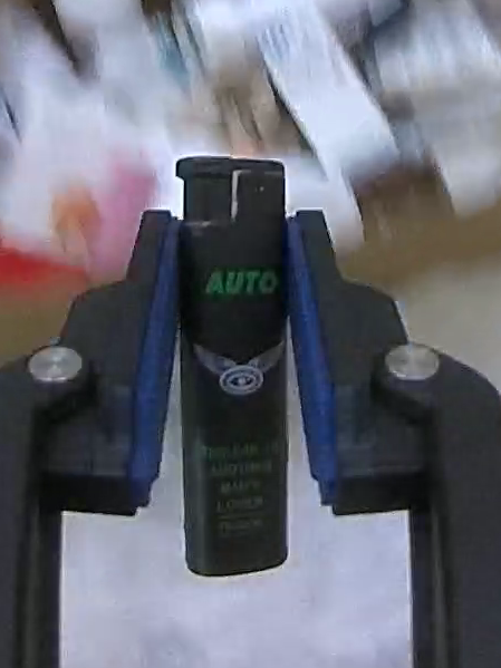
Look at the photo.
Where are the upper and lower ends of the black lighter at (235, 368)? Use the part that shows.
(230, 157) and (240, 576)

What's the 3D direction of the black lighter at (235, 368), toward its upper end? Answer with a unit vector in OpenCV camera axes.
x=-0.02, y=-0.94, z=-0.33

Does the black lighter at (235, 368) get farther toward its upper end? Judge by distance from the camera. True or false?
False.

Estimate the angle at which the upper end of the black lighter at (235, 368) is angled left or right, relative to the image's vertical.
Left by 1 degree.

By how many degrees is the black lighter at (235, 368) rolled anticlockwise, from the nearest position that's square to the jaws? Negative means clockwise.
2

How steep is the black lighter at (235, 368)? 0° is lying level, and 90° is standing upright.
32 degrees.

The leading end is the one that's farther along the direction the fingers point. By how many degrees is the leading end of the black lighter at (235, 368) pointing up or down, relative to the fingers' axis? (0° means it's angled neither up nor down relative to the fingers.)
Up by 70 degrees.

